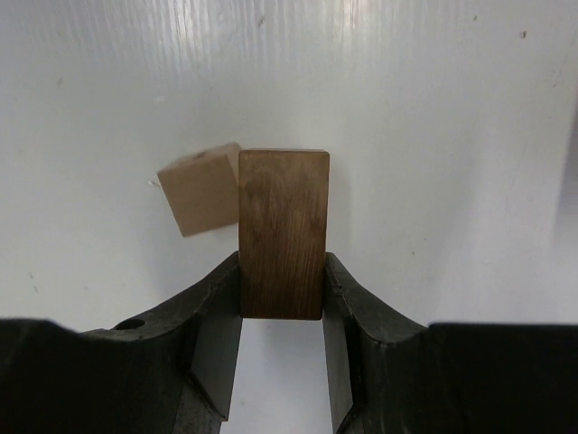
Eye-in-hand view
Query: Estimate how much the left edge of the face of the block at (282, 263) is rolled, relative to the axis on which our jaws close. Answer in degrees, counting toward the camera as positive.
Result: 3
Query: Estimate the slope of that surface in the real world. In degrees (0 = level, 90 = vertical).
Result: 8 degrees
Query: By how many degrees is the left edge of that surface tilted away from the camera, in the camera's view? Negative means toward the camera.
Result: 0
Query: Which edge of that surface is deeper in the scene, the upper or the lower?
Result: The lower edge
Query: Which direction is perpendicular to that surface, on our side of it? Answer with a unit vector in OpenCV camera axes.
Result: [0.01, 0.21, -0.98]
